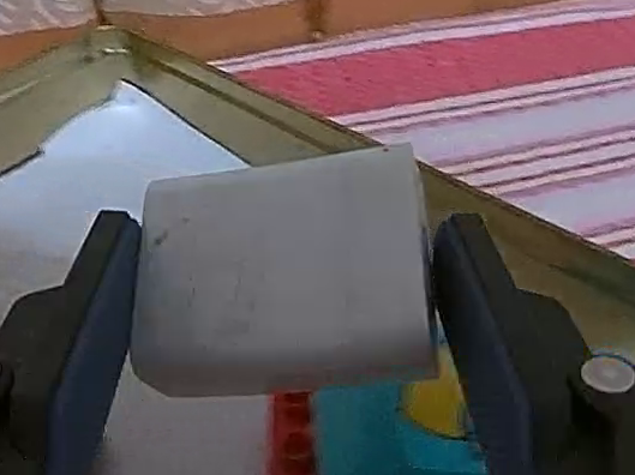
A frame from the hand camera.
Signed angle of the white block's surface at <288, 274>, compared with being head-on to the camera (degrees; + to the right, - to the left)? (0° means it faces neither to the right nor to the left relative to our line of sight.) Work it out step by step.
Normal (right, down, forward): [-0.18, -0.43, -0.89]
Result: -13

